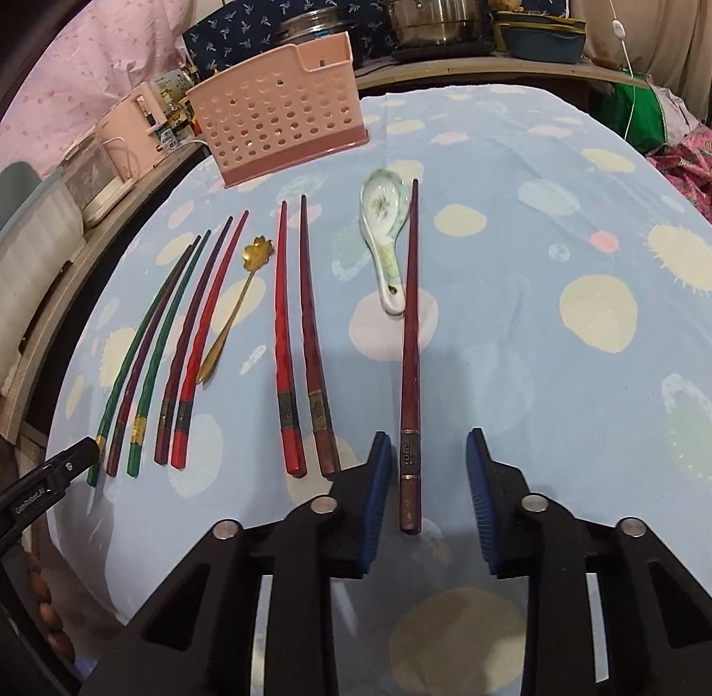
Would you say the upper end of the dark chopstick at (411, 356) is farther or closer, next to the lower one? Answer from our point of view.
Farther
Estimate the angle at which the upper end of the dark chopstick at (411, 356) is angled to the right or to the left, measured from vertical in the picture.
1° to the right
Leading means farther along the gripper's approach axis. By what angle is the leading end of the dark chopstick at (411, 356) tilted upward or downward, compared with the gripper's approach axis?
44° upward
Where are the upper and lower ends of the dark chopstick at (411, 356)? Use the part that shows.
(415, 179) and (411, 534)
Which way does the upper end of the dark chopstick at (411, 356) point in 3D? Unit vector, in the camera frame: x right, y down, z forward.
[0.10, -0.84, 0.54]
